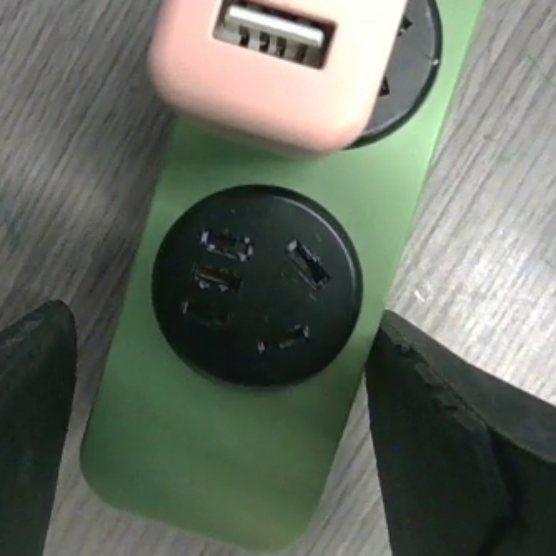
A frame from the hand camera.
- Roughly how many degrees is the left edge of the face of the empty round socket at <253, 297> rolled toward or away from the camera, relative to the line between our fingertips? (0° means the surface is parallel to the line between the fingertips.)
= 2 deg away from the camera
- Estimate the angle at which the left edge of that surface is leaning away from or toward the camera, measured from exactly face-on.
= 0 deg
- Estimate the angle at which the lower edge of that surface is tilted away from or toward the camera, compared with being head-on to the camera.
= 12 deg away from the camera
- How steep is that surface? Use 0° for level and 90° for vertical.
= 1 deg
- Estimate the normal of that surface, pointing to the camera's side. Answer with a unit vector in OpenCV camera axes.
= x=0.04, y=0.18, z=-0.98
